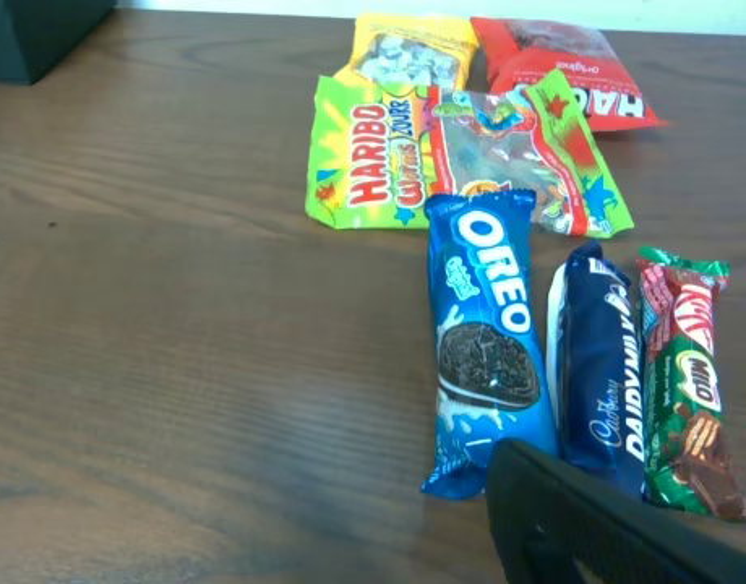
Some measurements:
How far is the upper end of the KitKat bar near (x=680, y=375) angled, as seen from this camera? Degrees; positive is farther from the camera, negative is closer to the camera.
39
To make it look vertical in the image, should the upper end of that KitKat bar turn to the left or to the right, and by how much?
Turn it to the right by 3°.
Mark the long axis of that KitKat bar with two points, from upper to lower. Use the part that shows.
(x=675, y=246) and (x=687, y=511)
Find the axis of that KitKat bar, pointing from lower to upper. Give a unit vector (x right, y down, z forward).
(0.28, -0.72, 0.64)
